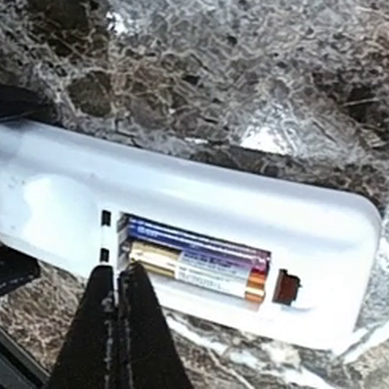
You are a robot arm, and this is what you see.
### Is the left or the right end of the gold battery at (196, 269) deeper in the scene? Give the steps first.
Ends: right (267, 287); left (127, 249)
Axis, left to right (right, down, forward): [0.92, 0.22, -0.34]
Result: Left.

